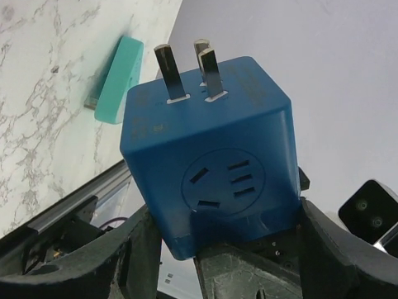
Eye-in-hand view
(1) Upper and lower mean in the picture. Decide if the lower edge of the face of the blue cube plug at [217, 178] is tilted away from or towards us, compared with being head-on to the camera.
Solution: away
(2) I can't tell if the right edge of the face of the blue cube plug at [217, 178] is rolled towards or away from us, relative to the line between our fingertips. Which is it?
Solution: away
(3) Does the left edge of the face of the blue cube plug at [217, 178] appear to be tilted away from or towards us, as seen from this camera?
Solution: towards
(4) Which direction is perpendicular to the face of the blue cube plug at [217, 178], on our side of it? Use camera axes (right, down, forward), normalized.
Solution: x=0.12, y=0.49, z=-0.87
